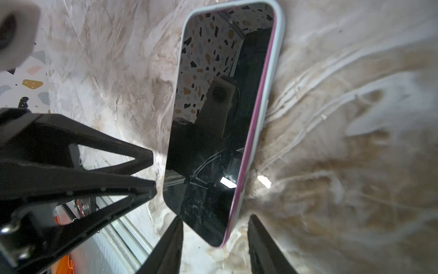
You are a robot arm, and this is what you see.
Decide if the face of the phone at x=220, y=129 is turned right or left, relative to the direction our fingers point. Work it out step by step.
Normal (right, down, forward): x=-0.52, y=0.03, z=-0.85
Fingers: x=-0.03, y=-0.46, z=0.89
Result: left
